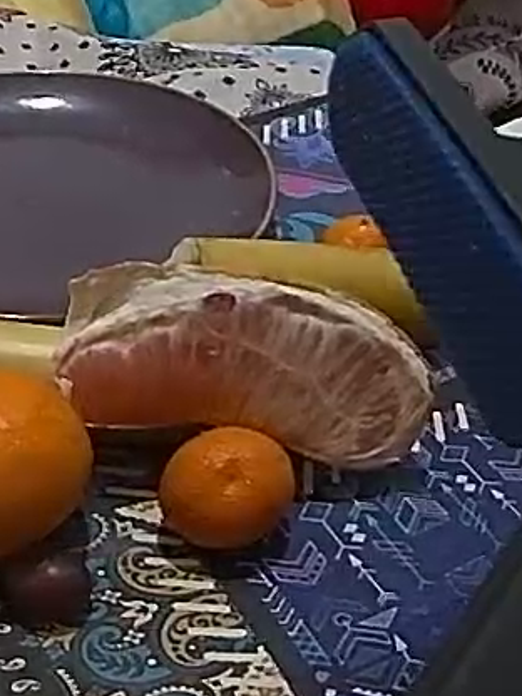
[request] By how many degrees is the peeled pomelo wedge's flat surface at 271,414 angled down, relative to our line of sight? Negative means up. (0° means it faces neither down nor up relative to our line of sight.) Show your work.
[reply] Normal (right, down, forward): x=0.13, y=0.18, z=-0.98
Result: 14
